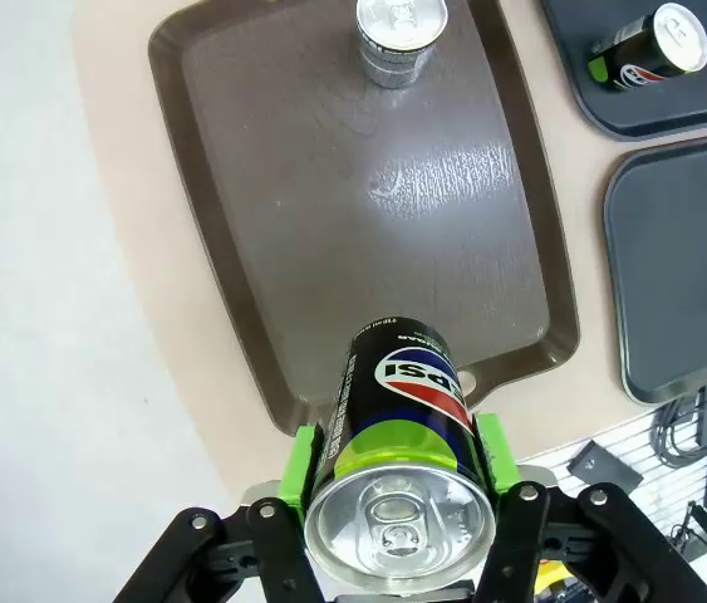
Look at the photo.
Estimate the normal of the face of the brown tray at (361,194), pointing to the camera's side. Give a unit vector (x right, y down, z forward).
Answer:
x=-0.02, y=0.27, z=-0.96
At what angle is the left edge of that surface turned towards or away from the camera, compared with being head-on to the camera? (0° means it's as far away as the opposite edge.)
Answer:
0 degrees
